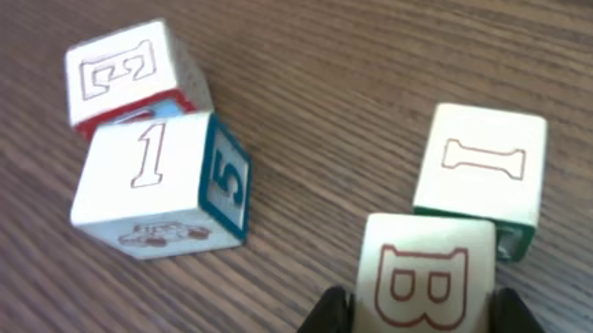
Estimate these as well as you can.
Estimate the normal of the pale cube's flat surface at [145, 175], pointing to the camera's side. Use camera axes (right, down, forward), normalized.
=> x=-0.28, y=-0.44, z=-0.85
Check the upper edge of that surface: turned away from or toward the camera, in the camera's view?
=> away
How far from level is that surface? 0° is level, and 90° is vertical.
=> 3 deg
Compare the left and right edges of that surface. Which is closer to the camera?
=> right
